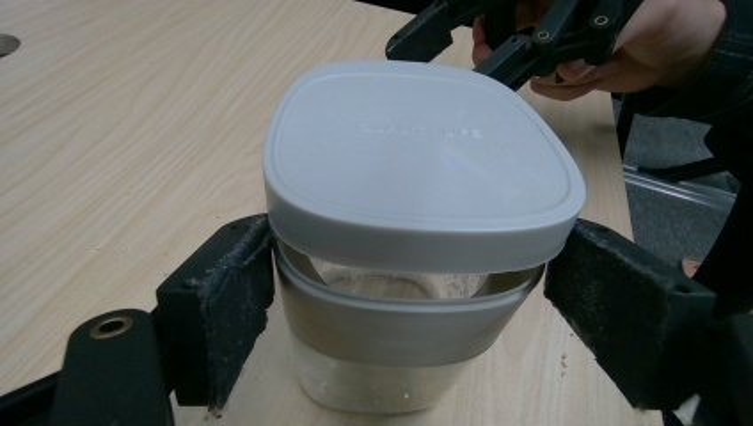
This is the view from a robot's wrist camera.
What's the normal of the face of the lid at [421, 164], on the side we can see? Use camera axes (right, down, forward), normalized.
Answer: x=0.09, y=-0.70, z=-0.71
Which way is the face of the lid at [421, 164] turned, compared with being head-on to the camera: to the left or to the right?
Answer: Right.
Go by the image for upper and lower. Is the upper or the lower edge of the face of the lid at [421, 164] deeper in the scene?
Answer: Upper.
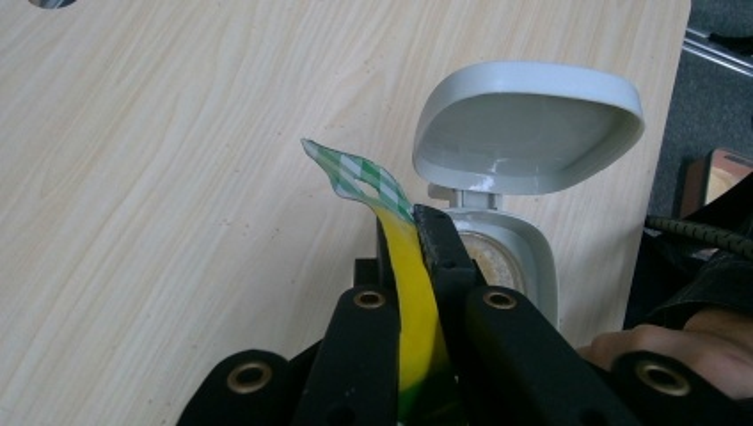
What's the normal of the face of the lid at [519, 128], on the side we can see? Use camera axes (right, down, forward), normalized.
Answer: x=-0.06, y=0.95, z=-0.31
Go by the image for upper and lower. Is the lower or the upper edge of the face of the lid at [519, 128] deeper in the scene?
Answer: Lower.
